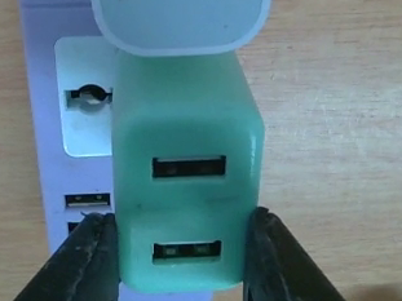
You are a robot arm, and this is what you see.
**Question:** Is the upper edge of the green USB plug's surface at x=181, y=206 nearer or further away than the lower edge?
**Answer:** nearer

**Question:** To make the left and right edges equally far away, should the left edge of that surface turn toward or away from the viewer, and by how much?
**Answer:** turn it 4 degrees away from the viewer

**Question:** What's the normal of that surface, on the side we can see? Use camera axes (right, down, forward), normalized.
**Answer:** x=0.09, y=0.50, z=-0.86

